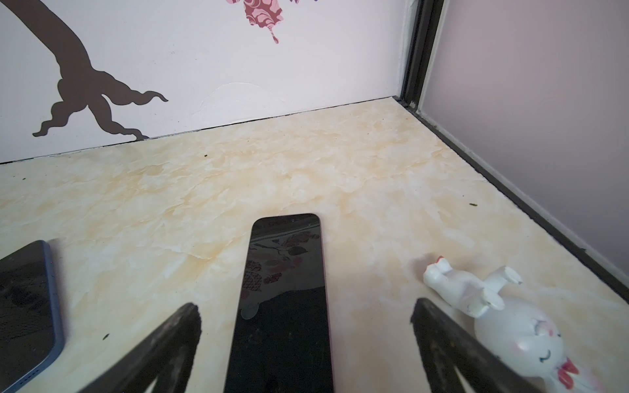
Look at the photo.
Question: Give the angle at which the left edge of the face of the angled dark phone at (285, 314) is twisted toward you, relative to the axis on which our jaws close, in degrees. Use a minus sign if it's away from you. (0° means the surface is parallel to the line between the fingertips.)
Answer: -7

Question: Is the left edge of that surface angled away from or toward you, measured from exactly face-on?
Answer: Away from me.

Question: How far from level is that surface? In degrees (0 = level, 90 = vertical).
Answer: 2 degrees.

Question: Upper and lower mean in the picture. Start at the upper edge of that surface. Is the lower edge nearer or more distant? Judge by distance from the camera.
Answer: Nearer.

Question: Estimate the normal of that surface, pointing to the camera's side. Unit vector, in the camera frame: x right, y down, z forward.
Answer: x=-0.09, y=-0.69, z=-0.72

